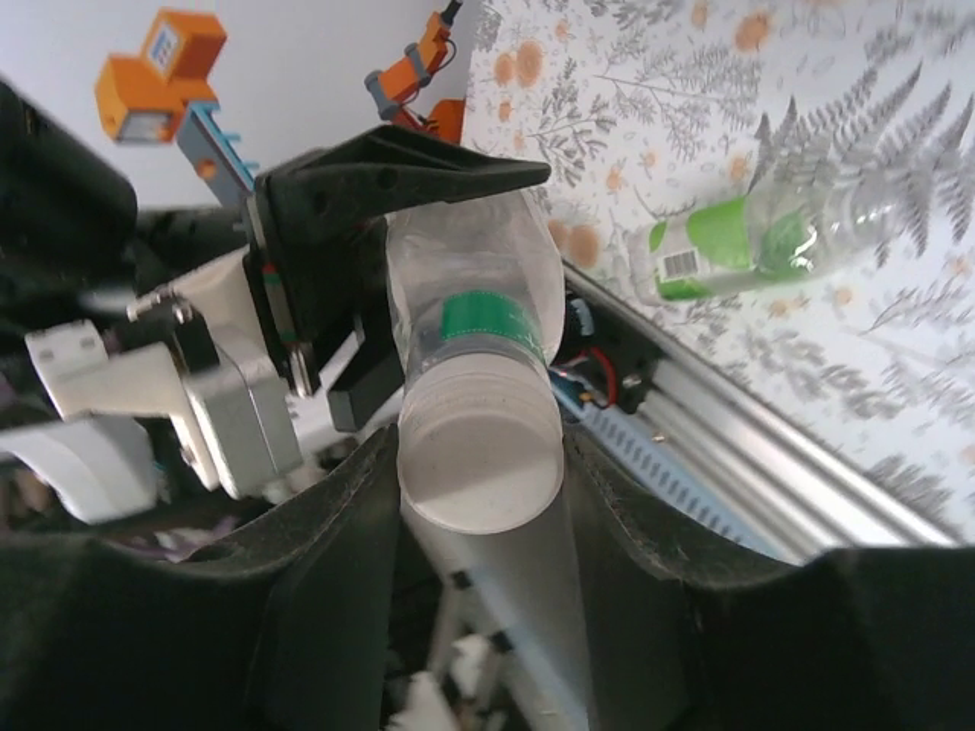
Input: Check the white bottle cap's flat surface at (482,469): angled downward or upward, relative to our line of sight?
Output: down
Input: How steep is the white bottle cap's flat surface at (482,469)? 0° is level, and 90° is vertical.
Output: 59 degrees
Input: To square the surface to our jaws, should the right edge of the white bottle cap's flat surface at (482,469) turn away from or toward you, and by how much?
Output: turn it 2 degrees toward me
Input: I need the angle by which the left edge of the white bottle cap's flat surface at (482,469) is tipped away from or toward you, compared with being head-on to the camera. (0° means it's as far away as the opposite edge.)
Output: 1 degree toward
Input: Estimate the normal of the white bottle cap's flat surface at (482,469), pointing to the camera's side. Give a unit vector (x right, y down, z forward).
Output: (0.02, 0.48, -0.88)
